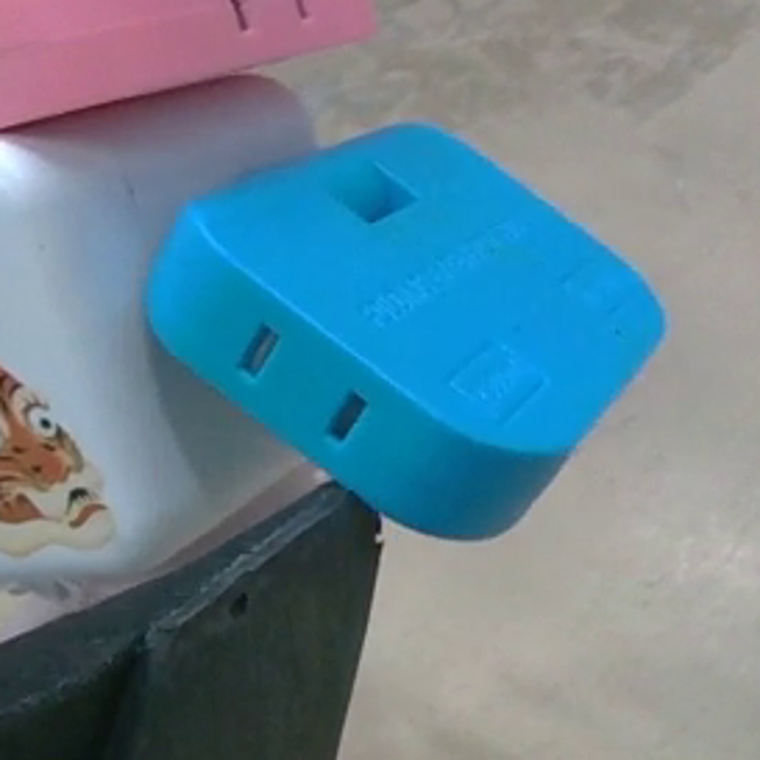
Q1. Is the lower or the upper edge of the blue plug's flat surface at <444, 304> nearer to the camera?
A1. Lower

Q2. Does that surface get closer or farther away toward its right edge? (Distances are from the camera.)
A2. Farther away

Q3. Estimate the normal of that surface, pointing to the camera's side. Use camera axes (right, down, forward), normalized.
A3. (0.29, -0.70, -0.65)

